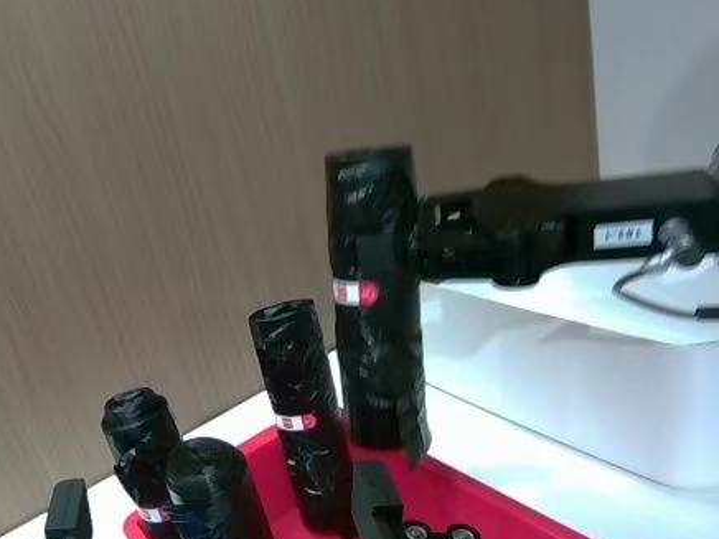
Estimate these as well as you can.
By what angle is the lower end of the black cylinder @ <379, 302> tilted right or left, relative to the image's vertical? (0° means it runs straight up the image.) 3° right.
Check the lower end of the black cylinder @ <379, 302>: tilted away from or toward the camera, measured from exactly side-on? Away from the camera.
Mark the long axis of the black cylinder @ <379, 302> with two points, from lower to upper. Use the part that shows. <387, 460> and <370, 148>
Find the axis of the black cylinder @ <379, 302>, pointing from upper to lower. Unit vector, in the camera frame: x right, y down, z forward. [0.06, 0.98, 0.18]
